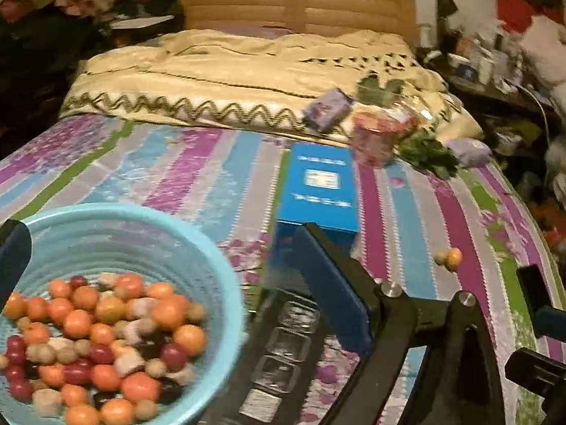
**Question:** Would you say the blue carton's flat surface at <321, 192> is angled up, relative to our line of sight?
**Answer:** Yep

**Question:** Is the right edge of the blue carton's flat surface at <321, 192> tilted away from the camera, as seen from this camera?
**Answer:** Yep

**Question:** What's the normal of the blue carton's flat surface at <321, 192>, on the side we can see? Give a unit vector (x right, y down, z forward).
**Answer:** [0.12, -0.79, -0.61]

